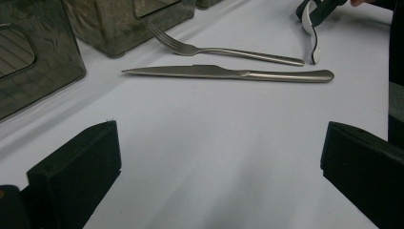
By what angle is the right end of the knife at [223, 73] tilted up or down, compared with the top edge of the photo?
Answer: 3° down
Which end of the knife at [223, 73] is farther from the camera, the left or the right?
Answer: Right
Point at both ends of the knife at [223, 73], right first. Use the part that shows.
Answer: [333, 79] and [122, 69]
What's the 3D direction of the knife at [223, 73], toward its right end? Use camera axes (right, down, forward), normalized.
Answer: x=0.99, y=0.02, z=0.13
